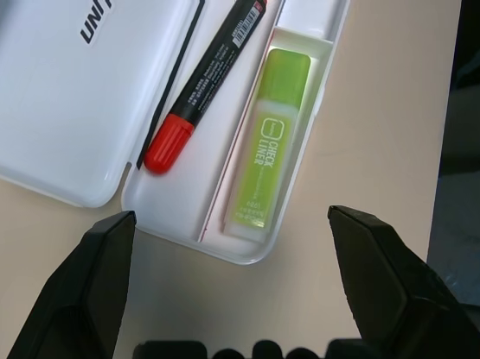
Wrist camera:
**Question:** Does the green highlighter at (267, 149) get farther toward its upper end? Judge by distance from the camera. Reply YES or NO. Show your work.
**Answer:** Ends: upper (292, 51); lower (244, 238)
Axis, lower to upper (right, down, forward): x=0.24, y=-0.93, z=0.27
Result: YES

